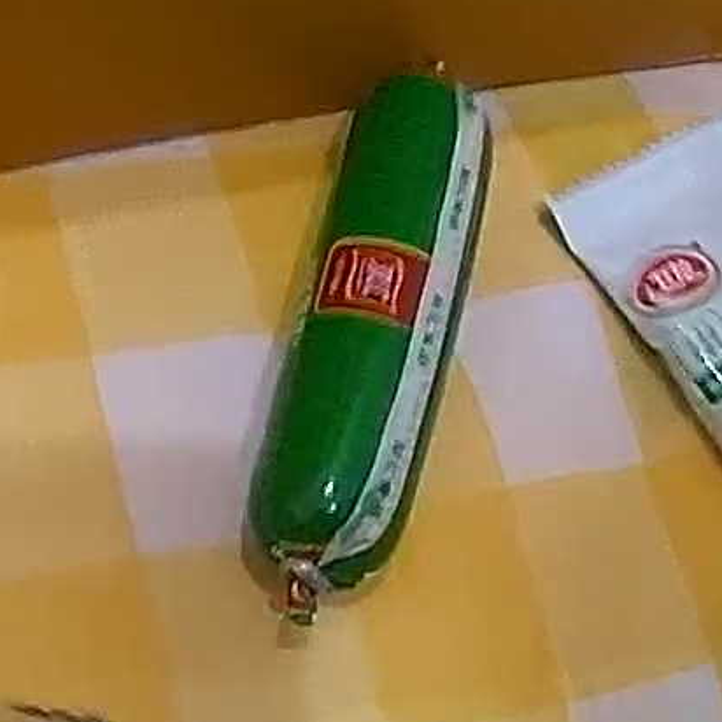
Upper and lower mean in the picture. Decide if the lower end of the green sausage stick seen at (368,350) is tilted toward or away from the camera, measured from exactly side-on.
toward
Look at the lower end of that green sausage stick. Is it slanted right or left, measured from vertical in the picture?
left
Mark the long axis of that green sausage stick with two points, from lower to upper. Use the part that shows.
(287,620) and (439,79)
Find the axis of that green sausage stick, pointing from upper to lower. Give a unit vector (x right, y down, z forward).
x=-0.25, y=0.86, z=-0.45
